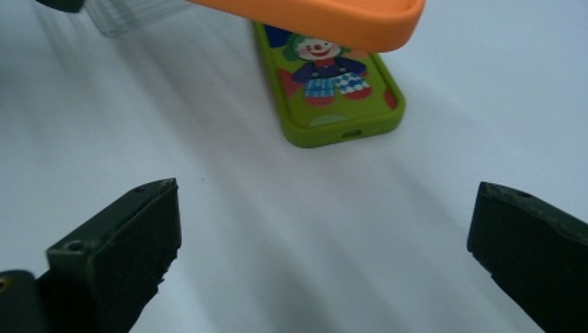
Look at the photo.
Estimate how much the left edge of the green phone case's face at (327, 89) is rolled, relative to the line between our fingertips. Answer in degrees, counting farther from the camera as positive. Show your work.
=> Normal (right, down, forward): x=-0.02, y=-0.53, z=-0.85
Line between the fingertips: x=1.00, y=0.01, z=0.01
Result: 2
